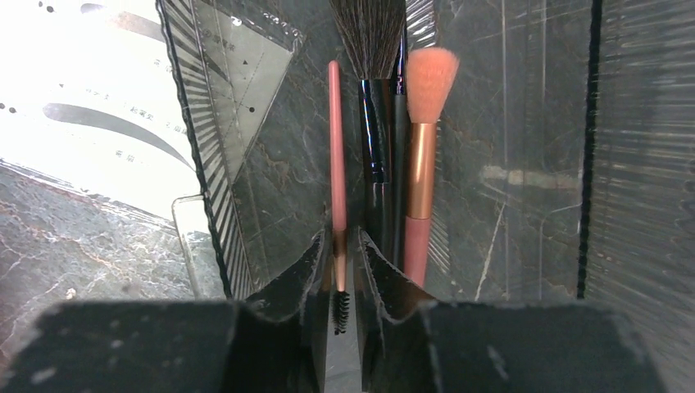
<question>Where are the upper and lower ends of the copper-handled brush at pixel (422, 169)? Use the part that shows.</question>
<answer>(429, 47) and (414, 285)</answer>
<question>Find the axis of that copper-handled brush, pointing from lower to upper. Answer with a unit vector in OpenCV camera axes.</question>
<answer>(0.00, -0.96, -0.28)</answer>
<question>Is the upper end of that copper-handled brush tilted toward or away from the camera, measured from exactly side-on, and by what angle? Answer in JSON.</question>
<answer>{"direction": "toward", "degrees": 13}</answer>
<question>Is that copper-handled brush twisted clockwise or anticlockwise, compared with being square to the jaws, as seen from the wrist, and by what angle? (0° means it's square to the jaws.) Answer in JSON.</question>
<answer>{"direction": "none", "degrees": 0}</answer>
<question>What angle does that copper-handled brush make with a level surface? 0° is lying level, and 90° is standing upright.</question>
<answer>2°</answer>
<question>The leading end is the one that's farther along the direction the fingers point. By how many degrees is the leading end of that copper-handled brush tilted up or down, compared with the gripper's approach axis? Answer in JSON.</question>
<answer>{"direction": "up", "degrees": 56}</answer>
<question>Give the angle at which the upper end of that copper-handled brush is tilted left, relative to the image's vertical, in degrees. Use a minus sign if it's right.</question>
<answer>-4</answer>
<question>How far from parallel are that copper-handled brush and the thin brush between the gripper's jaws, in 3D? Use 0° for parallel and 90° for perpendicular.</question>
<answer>4°</answer>
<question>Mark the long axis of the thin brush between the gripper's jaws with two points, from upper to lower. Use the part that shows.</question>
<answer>(333, 60) and (343, 334)</answer>
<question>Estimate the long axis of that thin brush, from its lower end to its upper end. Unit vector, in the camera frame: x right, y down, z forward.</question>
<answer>(-0.03, -0.98, -0.22)</answer>
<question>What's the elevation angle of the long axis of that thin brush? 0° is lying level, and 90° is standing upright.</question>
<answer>2°</answer>
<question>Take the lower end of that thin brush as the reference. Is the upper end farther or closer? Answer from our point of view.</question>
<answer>Closer</answer>
